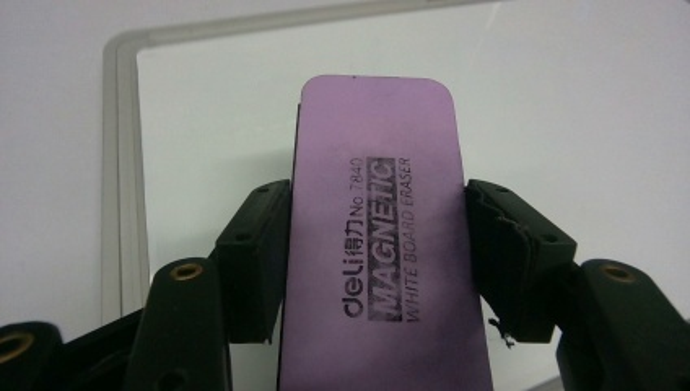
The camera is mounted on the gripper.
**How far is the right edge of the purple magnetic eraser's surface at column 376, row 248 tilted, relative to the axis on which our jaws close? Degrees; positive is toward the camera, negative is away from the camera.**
-2

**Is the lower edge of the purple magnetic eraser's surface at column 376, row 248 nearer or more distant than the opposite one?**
nearer

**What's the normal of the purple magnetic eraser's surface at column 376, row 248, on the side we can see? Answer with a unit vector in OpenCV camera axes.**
[0.04, -0.42, -0.91]

